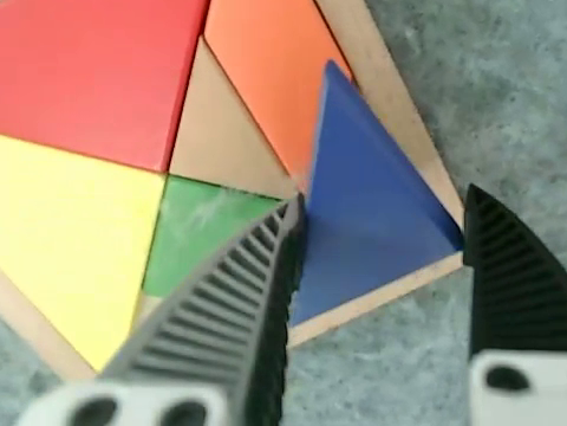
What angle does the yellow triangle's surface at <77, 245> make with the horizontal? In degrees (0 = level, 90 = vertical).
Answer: 3 deg
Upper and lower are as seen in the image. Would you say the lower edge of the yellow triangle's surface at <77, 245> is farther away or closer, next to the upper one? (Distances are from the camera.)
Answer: Farther away
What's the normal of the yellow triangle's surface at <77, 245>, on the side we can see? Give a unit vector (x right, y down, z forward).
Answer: [-0.02, 0.46, -0.89]
